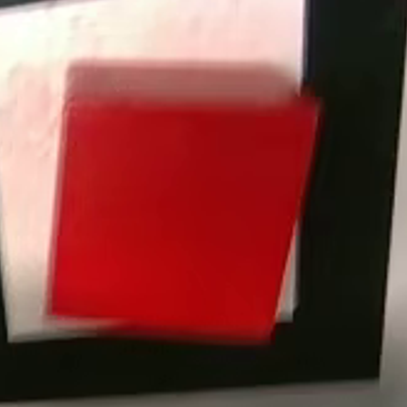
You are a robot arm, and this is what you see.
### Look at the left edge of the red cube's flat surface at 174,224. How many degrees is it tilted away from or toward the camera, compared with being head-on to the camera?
Toward by 5°

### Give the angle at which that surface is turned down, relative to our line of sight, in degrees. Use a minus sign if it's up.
17

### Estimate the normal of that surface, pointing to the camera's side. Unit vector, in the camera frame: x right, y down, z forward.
[0.10, 0.27, -0.96]

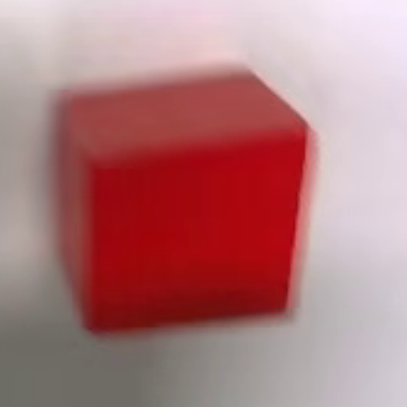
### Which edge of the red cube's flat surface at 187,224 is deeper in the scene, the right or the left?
Right

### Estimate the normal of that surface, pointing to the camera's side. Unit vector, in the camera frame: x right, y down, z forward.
[0.30, 0.38, -0.88]

